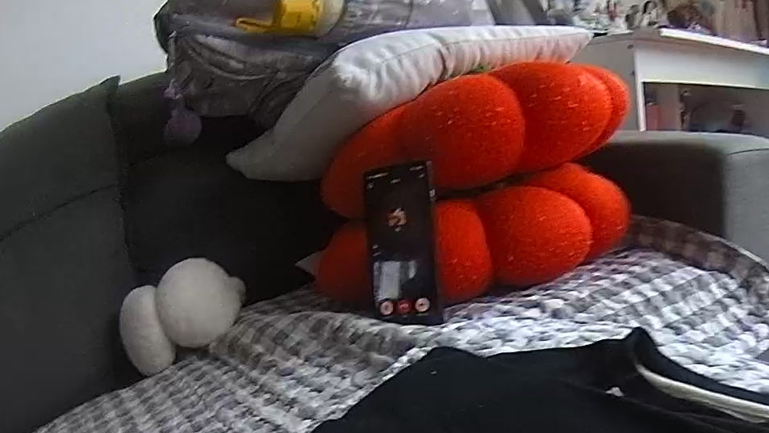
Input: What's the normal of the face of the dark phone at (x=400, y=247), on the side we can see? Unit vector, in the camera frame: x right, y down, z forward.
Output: x=-0.52, y=-0.01, z=-0.86
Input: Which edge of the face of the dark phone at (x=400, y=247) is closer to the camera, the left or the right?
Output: right
